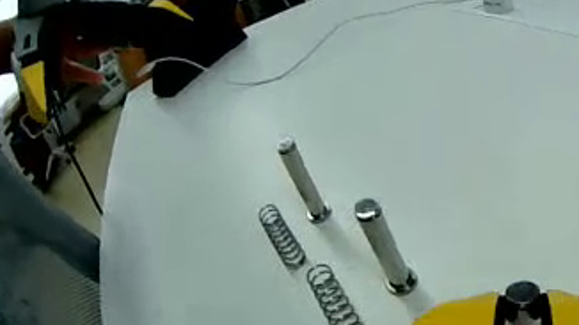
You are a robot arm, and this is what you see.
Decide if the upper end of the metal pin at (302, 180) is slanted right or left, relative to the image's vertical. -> left
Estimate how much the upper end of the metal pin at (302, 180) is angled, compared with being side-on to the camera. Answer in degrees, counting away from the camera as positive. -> -35
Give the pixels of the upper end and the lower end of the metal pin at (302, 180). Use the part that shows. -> (282, 138) and (323, 220)
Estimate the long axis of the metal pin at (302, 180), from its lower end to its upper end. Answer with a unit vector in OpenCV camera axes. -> [-0.38, -0.76, -0.52]
